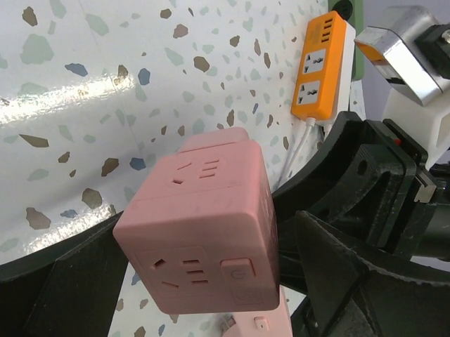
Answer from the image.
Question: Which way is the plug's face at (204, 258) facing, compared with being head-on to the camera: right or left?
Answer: left

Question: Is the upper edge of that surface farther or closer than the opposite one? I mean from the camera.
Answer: closer

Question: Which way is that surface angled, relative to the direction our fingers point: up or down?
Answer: up

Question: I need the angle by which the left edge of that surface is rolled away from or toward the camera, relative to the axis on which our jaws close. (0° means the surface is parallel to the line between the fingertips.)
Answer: away by 7°

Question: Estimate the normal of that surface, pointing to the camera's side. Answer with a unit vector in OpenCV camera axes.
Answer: [-0.13, 0.49, -0.86]

